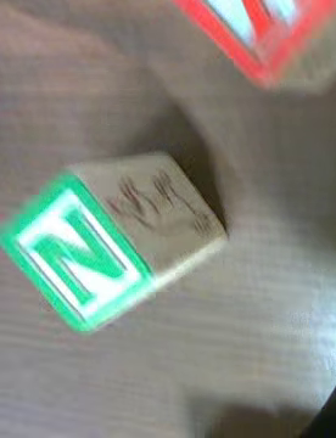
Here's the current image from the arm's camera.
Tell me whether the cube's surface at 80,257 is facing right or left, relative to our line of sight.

Left

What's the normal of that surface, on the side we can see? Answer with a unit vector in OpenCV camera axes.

(-0.60, 0.27, -0.75)

